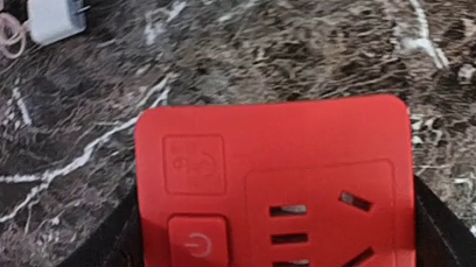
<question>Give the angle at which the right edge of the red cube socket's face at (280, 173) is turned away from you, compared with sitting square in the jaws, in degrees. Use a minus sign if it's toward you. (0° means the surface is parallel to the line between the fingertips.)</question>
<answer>2</answer>
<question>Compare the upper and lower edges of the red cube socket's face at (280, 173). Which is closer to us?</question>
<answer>Upper.</answer>
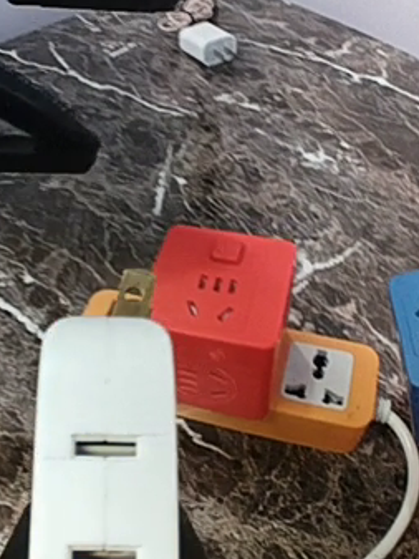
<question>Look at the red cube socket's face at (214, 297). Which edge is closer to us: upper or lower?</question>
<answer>Lower.</answer>
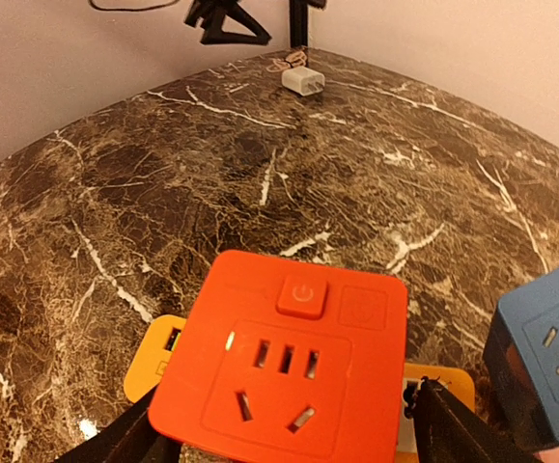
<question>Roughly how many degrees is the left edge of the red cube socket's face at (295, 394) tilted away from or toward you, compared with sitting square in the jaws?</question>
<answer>0 degrees.</answer>
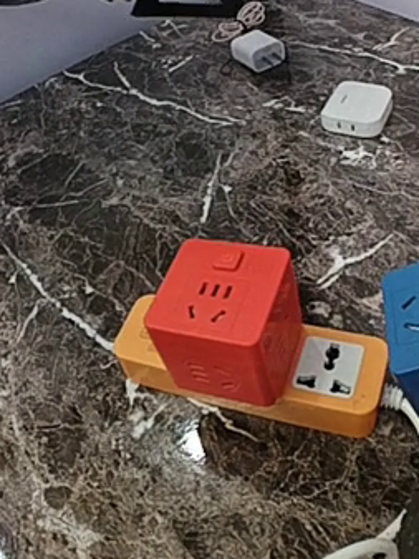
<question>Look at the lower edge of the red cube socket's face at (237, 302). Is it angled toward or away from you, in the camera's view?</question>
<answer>Toward.</answer>
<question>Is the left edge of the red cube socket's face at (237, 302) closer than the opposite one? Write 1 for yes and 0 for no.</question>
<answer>0</answer>
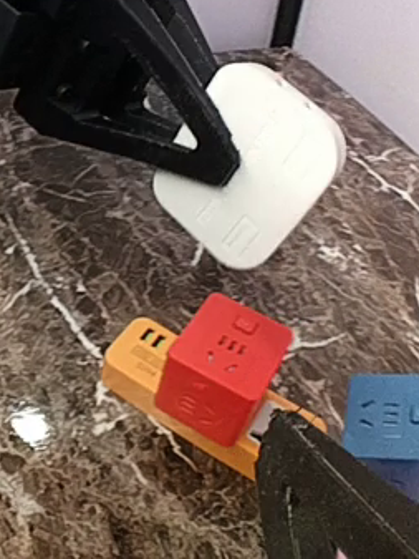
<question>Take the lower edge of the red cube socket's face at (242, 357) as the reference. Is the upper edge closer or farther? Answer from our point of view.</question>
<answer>Farther.</answer>
